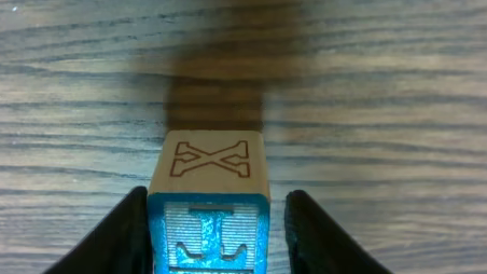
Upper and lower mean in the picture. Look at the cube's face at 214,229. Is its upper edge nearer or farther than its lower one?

nearer

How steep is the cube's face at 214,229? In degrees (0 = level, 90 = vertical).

9°

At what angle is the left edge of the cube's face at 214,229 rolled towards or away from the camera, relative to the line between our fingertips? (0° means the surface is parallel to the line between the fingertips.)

0°

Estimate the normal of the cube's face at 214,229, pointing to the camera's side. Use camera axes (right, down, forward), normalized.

x=0.03, y=0.36, z=-0.93

